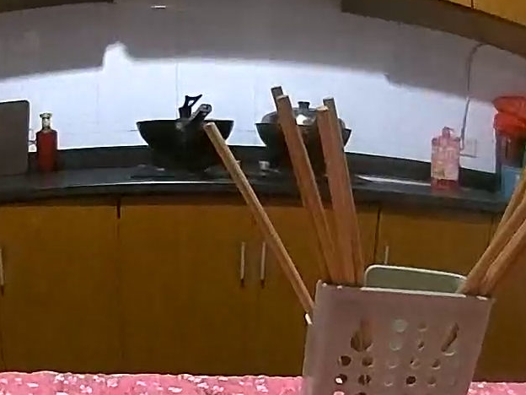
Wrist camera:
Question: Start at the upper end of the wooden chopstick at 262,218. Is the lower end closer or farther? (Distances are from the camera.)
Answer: Farther.

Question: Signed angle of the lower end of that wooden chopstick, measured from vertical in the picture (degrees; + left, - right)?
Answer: -29

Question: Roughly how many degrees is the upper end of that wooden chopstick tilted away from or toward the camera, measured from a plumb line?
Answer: 2° toward.

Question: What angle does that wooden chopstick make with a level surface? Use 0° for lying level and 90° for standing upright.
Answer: 59°.

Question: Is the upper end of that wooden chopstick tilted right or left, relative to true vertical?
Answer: Left.

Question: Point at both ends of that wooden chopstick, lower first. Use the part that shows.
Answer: 314,317 and 206,122

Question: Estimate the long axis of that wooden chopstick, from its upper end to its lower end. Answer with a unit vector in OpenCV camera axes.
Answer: (0.47, 0.87, 0.10)

